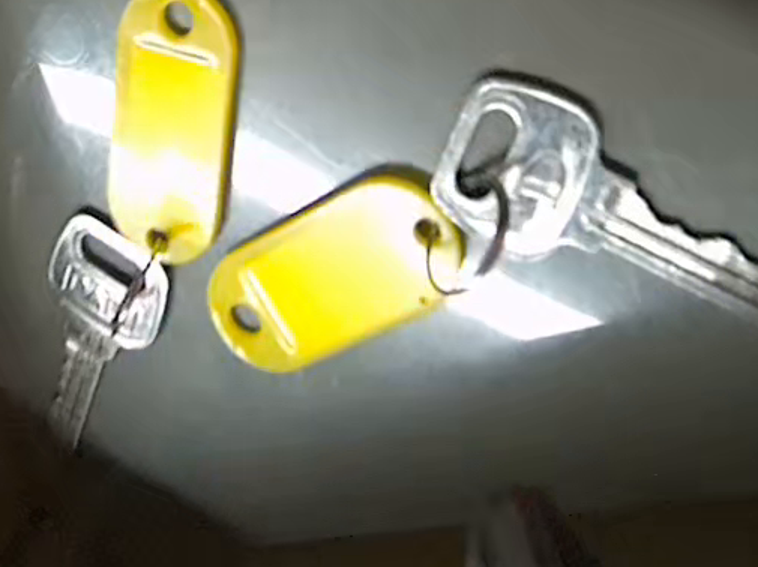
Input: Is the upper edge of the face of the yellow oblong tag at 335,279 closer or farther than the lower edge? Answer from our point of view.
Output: closer
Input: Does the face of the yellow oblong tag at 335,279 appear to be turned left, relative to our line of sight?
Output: yep
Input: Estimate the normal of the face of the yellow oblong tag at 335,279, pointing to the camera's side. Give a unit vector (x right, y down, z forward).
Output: [-0.27, 0.46, -0.85]
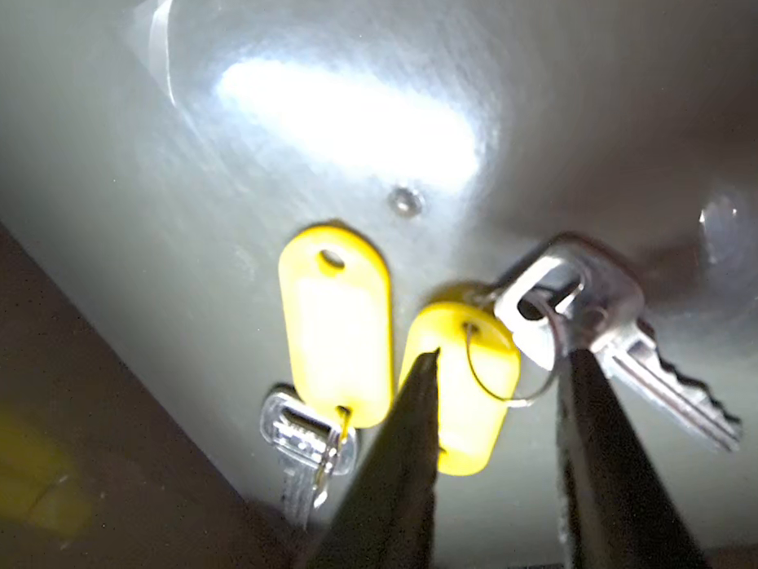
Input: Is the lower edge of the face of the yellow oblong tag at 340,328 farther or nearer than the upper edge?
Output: farther
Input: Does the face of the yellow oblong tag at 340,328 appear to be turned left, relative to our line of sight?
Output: yep
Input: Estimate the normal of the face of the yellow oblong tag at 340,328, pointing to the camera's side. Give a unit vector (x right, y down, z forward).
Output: [-0.35, 0.66, -0.66]
